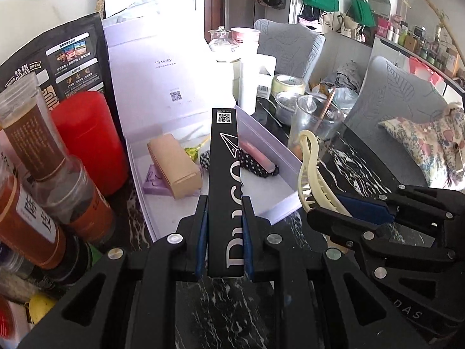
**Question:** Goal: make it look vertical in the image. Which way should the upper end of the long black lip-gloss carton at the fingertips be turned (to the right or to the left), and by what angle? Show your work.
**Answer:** Ends: upper <223, 108>; lower <225, 277>
Result: Turn it 1° right

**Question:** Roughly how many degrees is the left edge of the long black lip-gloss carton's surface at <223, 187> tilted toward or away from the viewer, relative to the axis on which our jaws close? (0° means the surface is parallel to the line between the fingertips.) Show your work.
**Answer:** Normal (right, down, forward): (0.06, -0.47, -0.88)
Line between the fingertips: (1.00, 0.00, 0.07)
Result: 0°

